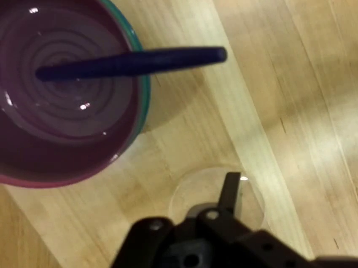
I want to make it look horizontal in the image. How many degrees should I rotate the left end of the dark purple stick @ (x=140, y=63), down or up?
Turn it up by 7°.

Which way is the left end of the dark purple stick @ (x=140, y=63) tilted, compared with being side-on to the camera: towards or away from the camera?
Away from the camera.

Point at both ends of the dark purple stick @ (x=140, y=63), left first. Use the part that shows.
(x=36, y=76) and (x=226, y=53)

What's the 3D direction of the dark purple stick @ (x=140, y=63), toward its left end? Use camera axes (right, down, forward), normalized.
(-0.70, -0.02, 0.72)

